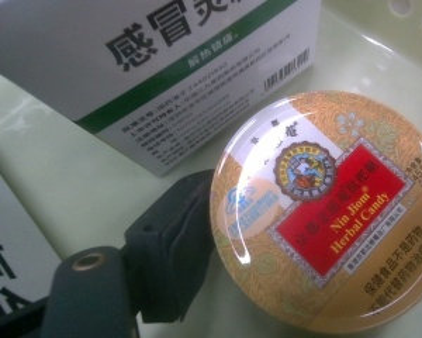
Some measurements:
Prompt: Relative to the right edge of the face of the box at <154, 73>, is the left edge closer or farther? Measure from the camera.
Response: closer

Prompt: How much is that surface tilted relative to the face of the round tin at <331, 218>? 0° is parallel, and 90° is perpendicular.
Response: 87°

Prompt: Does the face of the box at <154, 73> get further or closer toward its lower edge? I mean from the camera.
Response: further

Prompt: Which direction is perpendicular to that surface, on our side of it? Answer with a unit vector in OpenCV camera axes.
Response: x=0.58, y=0.72, z=-0.38

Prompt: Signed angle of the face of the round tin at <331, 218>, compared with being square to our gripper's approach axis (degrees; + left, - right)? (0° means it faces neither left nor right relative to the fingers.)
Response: -3

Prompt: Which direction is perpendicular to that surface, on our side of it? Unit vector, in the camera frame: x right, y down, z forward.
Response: x=-0.23, y=-0.24, z=-0.94

